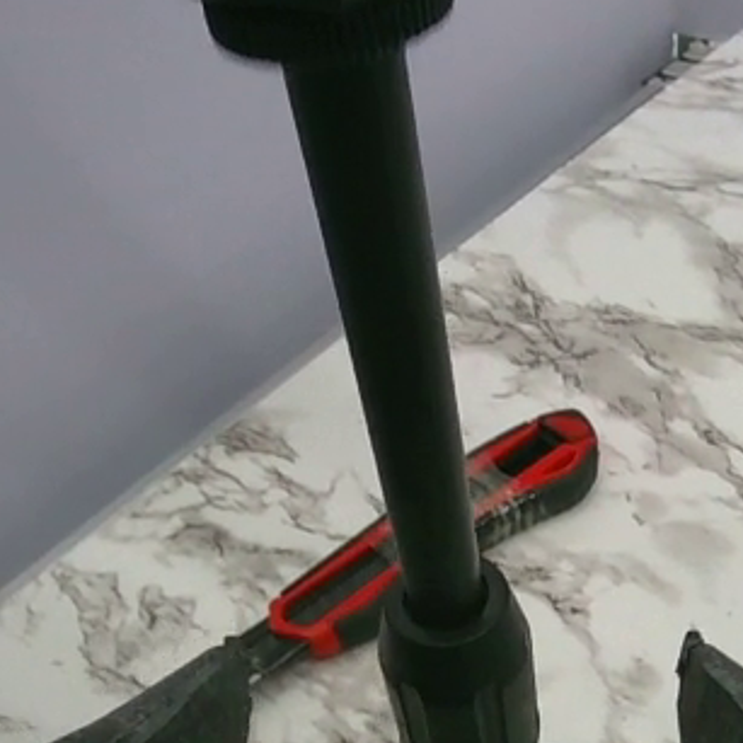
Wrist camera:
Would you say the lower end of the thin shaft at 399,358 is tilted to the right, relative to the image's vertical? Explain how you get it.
Ends: lower 452,625; upper 340,58
Result: Yes

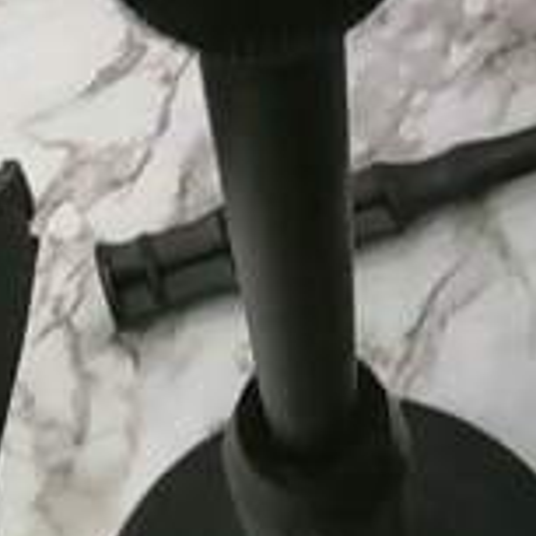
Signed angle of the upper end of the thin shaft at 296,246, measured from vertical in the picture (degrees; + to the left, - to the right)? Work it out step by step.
Ends: upper 278,45; lower 315,453
Result: 5

